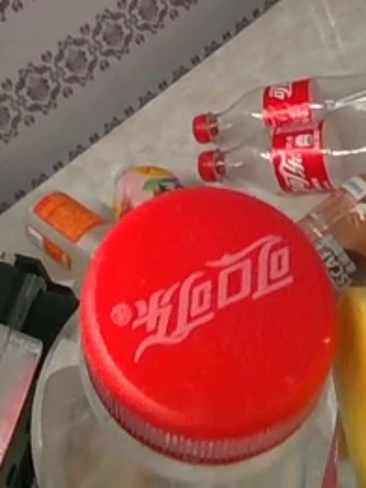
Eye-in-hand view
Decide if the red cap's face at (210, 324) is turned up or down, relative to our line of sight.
Up
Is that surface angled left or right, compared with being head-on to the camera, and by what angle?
3 deg right
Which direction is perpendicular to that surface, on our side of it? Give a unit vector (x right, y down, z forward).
[0.03, -0.48, -0.88]
